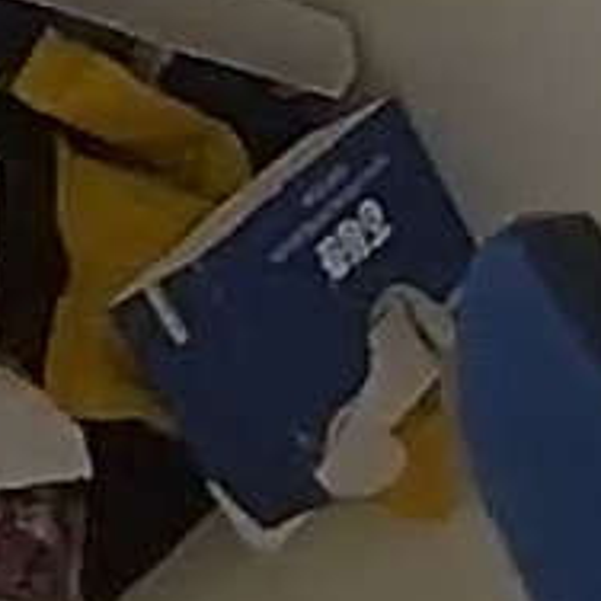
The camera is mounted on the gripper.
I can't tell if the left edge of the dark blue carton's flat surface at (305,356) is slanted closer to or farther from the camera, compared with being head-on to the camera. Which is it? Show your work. Normal (right, down, forward): (0.53, -0.12, -0.84)
Result: Closer
